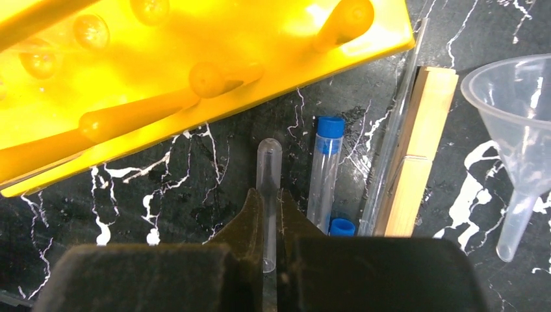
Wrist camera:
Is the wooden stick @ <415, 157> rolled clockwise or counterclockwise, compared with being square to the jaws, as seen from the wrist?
CW

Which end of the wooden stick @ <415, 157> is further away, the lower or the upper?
lower

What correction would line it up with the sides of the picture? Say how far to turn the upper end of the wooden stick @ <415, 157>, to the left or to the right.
turn it left by 18°

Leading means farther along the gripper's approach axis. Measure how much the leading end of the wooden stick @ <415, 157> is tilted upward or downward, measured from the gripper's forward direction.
up by 59°

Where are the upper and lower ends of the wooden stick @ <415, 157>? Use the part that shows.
<444, 68> and <388, 239>

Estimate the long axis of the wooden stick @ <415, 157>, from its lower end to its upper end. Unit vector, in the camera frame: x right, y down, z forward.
[0.15, -0.94, -0.32]

